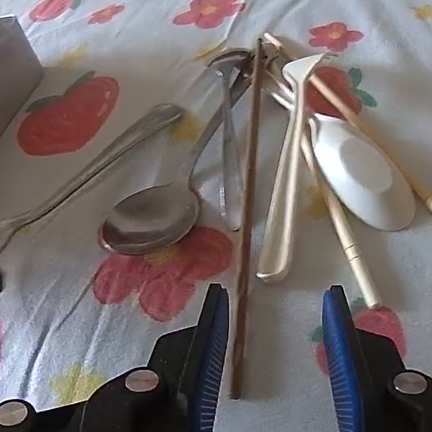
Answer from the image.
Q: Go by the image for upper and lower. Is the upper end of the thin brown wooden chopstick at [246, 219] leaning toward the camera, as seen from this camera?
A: No
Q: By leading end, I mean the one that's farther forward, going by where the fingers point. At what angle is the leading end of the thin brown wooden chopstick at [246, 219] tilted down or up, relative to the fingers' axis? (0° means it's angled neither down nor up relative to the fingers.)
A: Up by 39 degrees
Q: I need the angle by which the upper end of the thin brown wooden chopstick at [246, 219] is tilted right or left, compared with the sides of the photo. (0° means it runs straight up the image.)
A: Right by 4 degrees
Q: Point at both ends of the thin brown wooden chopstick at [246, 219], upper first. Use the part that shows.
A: [261, 39] and [235, 398]
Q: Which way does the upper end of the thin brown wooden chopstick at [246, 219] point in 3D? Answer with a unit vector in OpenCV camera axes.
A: [0.10, -0.83, 0.54]
